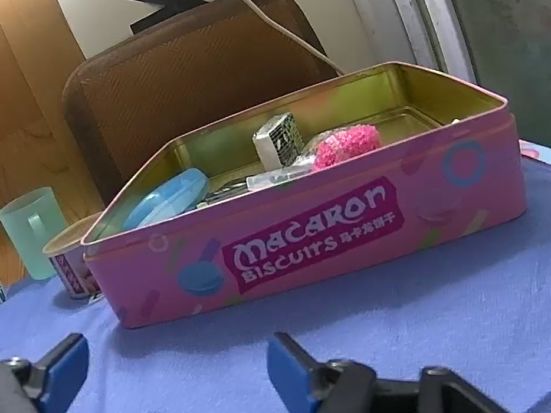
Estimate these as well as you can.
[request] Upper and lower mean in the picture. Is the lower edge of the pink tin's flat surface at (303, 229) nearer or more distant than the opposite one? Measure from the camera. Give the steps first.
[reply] Normal (right, down, forward): x=0.00, y=0.40, z=-0.92
Result: more distant
